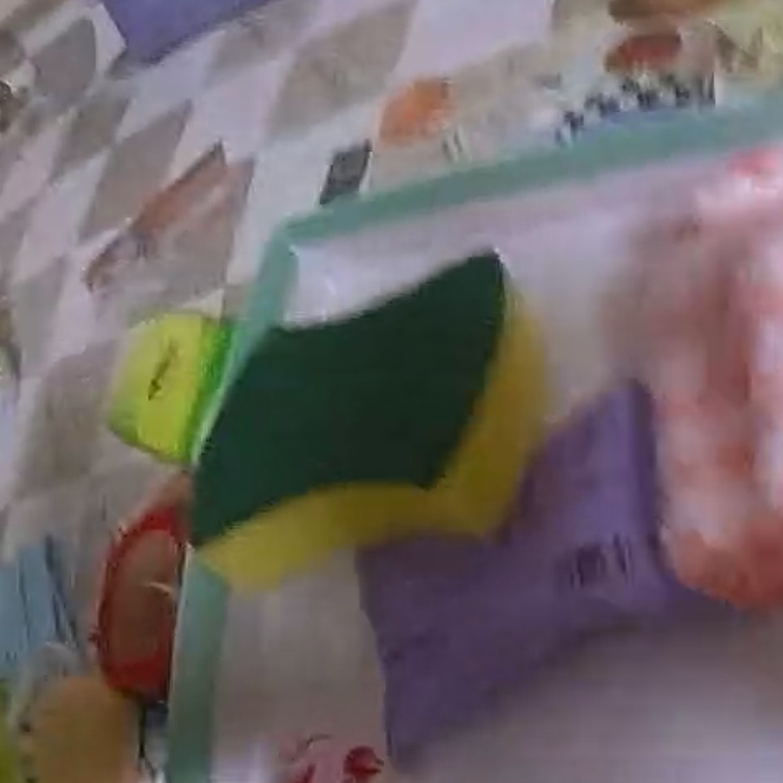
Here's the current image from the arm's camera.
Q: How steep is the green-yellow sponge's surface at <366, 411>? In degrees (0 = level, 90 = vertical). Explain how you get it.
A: Normal (right, down, forward): (-0.56, -0.58, -0.59)
Up: (-0.59, -0.42, -0.69)
Result: 11 degrees.
